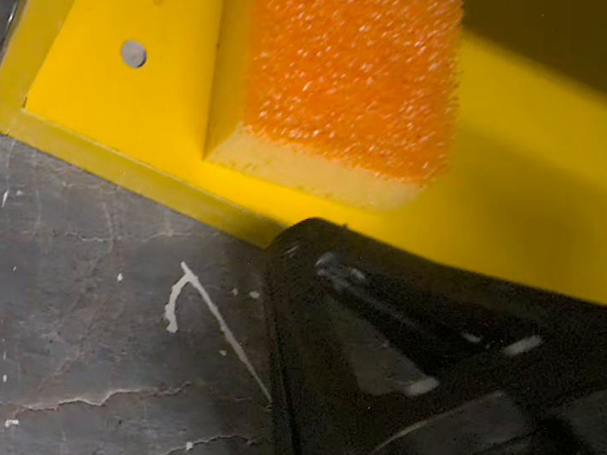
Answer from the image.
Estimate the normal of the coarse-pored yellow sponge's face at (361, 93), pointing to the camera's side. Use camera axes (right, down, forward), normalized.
(0.64, -0.39, -0.67)
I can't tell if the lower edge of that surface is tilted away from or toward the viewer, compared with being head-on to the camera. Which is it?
toward
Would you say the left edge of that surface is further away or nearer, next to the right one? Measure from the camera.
nearer
